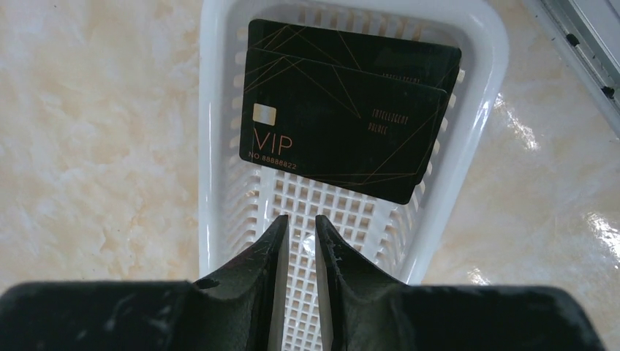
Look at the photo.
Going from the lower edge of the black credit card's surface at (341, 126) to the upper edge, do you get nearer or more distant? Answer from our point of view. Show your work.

Normal (right, down, forward): [-0.25, 0.43, -0.87]
Result: nearer

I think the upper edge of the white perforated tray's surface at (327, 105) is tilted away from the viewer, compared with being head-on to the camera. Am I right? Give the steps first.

Normal (right, down, forward): [-0.25, 0.42, -0.87]
Result: nope

